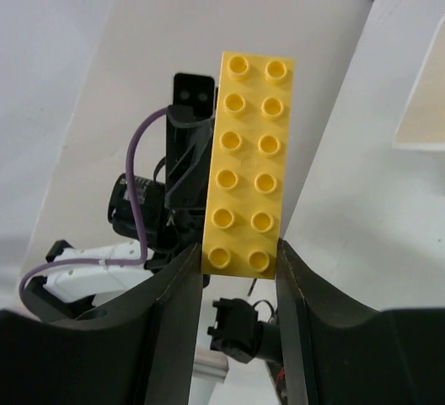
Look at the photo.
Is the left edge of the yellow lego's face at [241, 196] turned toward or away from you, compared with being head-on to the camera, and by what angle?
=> away by 1°
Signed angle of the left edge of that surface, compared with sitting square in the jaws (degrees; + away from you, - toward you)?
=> -1
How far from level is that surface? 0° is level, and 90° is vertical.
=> 78°
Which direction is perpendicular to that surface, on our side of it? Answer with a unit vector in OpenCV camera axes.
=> [-0.08, -0.04, -1.00]
